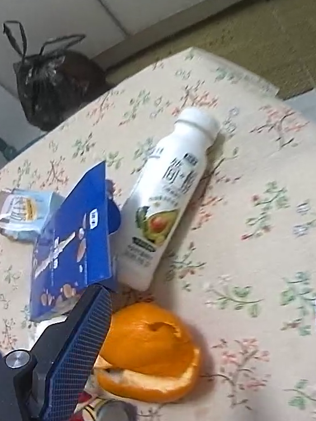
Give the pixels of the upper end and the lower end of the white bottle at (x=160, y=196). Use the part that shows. (x=202, y=110) and (x=121, y=283)
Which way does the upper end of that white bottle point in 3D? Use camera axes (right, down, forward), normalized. [0.41, -0.89, 0.19]
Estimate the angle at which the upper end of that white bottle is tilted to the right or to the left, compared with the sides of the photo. to the right by 25°
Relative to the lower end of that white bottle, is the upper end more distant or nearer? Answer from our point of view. more distant
